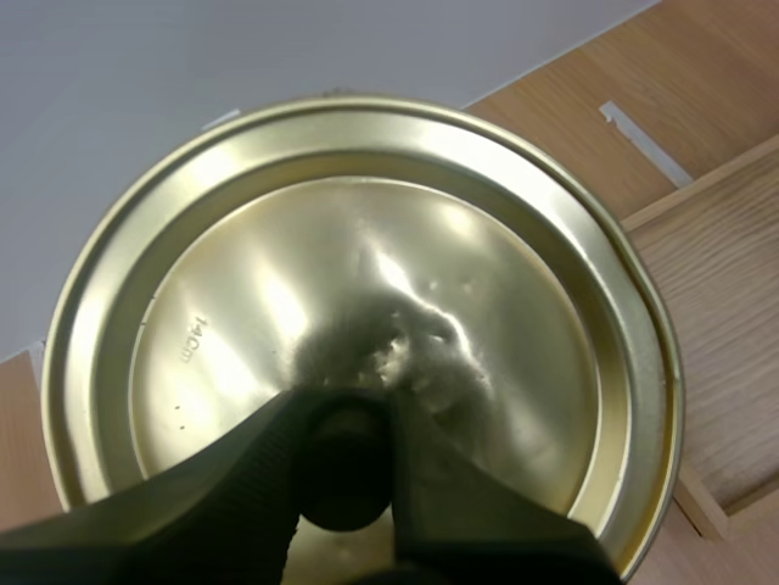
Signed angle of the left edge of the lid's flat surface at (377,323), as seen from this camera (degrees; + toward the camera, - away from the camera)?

-3

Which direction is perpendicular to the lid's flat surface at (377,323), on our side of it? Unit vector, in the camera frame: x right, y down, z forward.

(-0.03, -0.03, -1.00)

